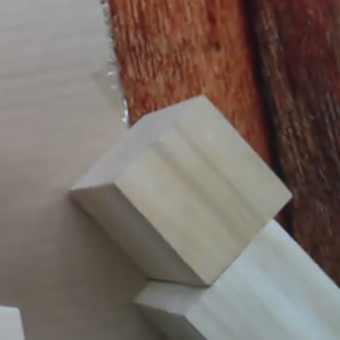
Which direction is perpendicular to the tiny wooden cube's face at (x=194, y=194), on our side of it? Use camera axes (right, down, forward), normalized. (0.42, -0.09, -0.90)
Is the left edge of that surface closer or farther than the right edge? Closer
